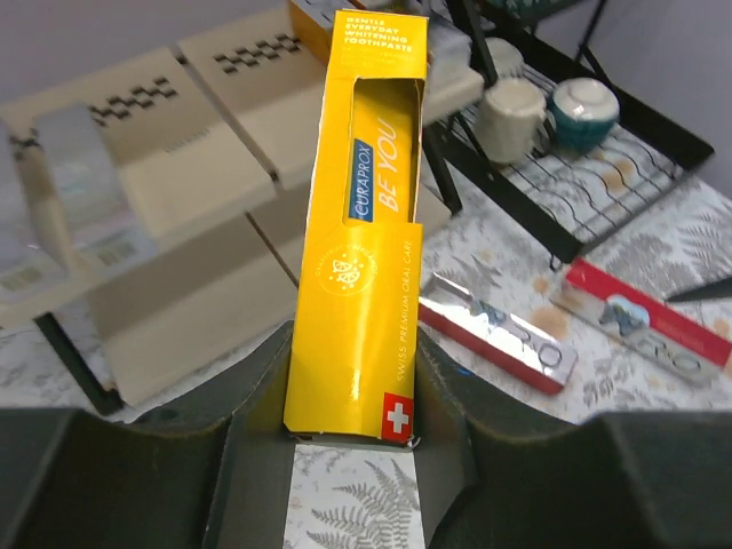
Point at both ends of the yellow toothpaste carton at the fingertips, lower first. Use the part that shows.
346,437 and 383,13

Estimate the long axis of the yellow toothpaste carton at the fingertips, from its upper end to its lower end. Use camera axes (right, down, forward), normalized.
(-0.07, 0.89, -0.46)

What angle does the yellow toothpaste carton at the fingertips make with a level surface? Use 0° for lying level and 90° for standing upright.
4°.

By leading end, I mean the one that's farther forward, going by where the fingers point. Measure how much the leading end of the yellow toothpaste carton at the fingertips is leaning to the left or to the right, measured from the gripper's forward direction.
4° to the right.

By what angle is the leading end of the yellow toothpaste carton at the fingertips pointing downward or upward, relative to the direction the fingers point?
13° upward.

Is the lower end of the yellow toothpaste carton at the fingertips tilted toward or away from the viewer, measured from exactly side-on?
Toward the viewer.

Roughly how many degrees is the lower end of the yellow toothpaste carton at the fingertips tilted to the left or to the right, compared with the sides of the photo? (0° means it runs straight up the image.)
5° to the left.

